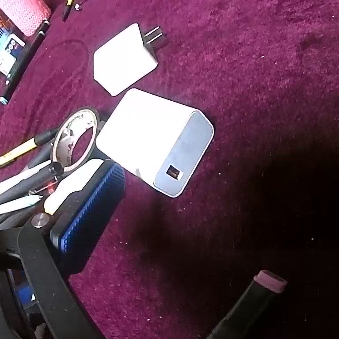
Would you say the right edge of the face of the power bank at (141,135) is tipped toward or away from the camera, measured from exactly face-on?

Toward

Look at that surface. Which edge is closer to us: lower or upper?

Lower

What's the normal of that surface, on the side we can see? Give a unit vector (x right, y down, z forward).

x=-0.54, y=-0.30, z=-0.78

